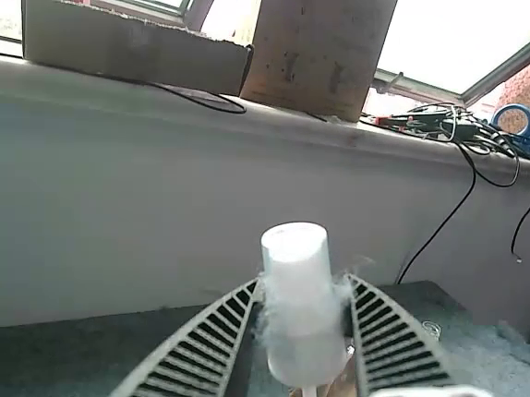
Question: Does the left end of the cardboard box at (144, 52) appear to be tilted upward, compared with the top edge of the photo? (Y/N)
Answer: Y

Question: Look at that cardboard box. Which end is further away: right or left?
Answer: right

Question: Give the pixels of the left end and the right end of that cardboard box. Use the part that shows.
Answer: (23, 27) and (246, 74)

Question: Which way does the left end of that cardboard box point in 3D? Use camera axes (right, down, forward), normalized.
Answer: x=-0.90, y=-0.05, z=-0.43

